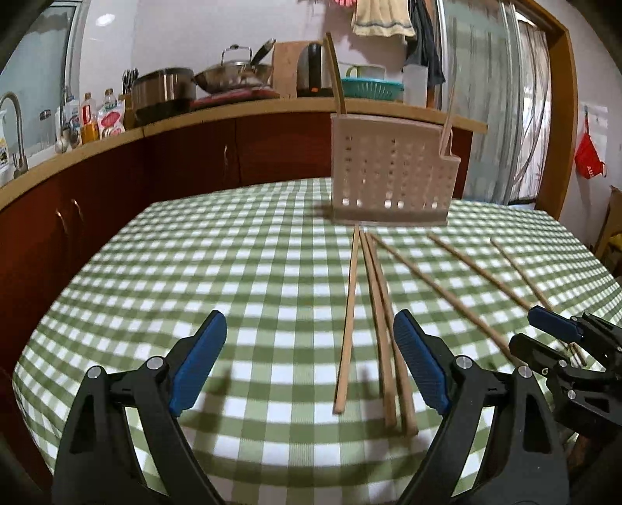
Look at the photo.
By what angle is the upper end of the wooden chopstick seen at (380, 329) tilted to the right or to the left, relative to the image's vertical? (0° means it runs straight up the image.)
left by 8°

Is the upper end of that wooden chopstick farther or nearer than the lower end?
farther

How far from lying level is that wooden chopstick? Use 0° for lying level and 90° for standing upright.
0°

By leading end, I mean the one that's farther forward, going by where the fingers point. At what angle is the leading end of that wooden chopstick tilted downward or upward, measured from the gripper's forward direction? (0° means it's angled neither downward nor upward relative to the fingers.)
up by 18°

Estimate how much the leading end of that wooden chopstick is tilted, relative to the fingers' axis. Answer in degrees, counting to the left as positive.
-5

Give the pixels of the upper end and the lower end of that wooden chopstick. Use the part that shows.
(362, 232) and (391, 426)

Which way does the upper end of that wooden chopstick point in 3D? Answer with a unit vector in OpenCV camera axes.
(0.08, -0.56, 0.83)

